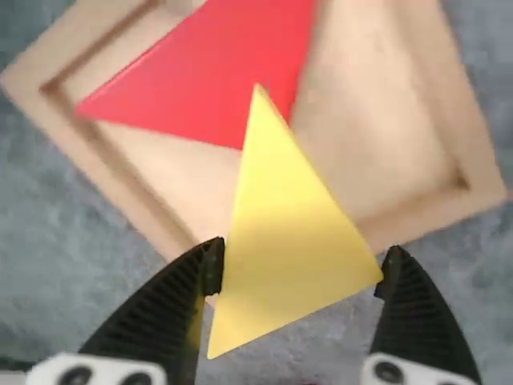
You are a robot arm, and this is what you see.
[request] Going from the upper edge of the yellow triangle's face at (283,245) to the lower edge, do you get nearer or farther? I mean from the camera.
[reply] farther
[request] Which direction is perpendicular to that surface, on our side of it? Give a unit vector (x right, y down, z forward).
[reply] [-0.05, 0.41, -0.91]
